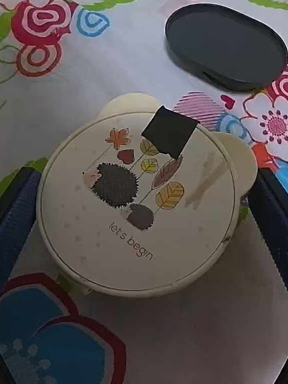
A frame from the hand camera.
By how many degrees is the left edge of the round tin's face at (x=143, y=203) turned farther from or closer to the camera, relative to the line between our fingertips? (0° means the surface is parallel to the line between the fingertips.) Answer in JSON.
{"direction": "farther", "degrees": 8}
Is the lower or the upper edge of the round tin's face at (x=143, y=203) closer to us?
Lower
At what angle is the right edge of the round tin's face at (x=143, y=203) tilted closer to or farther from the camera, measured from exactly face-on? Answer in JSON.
{"direction": "closer", "degrees": 8}
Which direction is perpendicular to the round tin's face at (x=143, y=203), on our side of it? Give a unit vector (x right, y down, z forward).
x=-0.13, y=-0.39, z=-0.91
